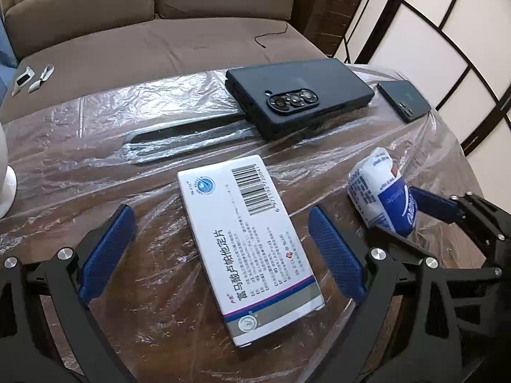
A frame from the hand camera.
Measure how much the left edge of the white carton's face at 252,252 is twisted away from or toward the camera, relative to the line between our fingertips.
6° toward the camera.
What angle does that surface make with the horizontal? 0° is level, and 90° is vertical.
1°.
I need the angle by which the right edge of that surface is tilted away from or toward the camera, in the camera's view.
15° away from the camera.
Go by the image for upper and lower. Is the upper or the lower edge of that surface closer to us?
The lower edge.
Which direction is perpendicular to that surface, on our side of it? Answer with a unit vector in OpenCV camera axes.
[0.26, -0.41, -0.87]
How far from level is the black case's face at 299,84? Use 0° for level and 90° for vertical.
0°.
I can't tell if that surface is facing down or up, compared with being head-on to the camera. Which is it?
Up.
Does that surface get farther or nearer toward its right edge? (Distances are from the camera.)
Farther.
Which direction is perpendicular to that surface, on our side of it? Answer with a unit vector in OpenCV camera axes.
[0.26, -0.40, -0.88]
